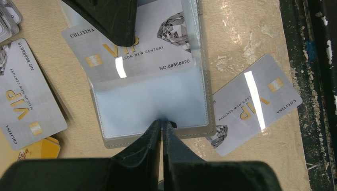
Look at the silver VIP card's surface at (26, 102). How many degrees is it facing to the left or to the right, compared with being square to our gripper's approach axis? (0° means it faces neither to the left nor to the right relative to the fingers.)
To the right by 1 deg.

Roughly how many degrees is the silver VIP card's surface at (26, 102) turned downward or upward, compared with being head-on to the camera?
Downward by 8 deg.

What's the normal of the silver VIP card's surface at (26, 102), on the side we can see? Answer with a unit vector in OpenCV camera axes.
(0.01, 0.07, -1.00)

